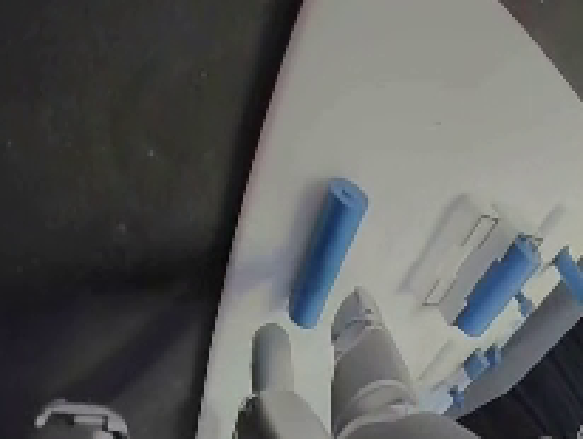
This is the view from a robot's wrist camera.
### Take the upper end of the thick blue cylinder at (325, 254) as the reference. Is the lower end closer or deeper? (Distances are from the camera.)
deeper

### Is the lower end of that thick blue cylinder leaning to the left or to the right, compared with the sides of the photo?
left

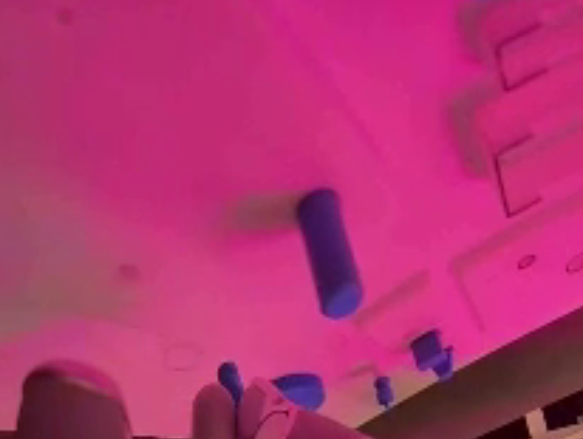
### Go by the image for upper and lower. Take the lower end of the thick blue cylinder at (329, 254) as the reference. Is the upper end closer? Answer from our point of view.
no

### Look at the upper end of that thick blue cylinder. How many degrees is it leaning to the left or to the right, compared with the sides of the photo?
left by 16 deg

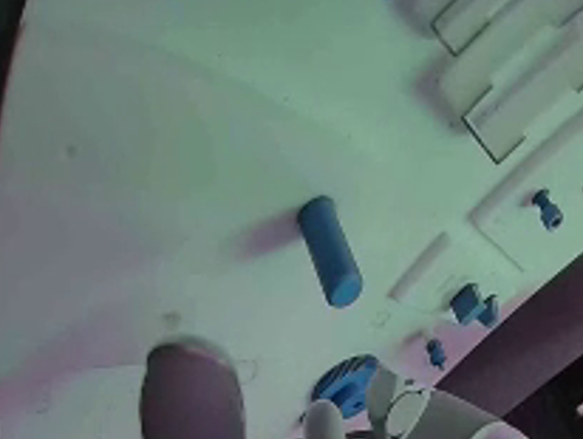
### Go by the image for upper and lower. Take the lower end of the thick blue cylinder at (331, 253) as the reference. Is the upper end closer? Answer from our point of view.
no

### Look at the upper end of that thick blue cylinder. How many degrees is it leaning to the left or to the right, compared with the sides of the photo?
left by 23 deg

